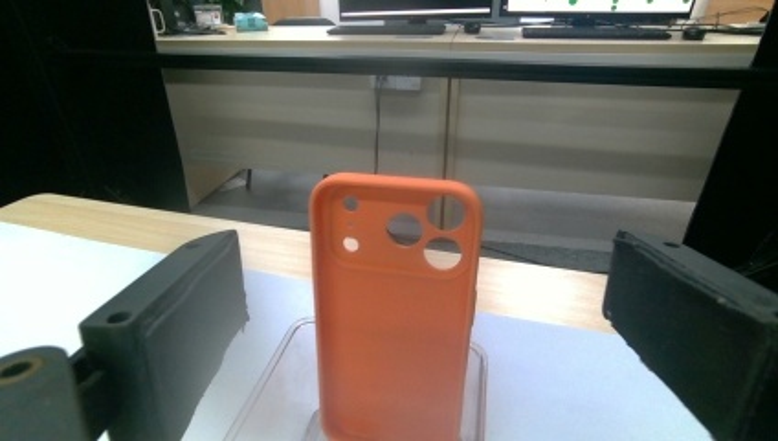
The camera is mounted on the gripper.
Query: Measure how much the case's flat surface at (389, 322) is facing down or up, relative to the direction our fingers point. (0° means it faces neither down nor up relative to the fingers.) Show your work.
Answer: Normal (right, down, forward): x=-0.19, y=0.30, z=-0.93
Fingers: x=-0.01, y=-0.30, z=0.95
Result: down by 1 deg
